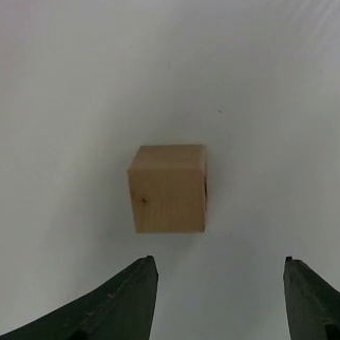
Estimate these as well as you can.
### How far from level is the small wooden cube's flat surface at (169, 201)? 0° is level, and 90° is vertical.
2°

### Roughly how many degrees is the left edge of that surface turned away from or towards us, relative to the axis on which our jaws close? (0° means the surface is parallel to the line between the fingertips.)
0°

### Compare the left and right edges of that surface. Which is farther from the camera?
left

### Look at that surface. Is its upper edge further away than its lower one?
no

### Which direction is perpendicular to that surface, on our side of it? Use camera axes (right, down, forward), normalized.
(-0.14, 0.34, -0.93)

